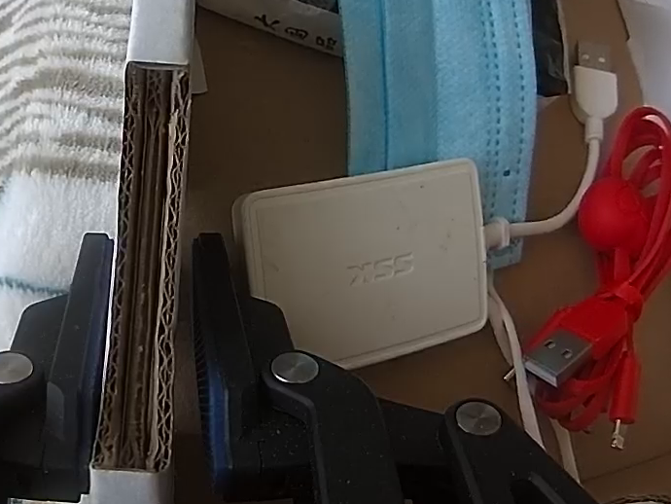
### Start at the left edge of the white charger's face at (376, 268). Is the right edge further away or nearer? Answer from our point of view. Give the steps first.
Normal (right, down, forward): (0.35, 0.06, -0.93)
Result: further away

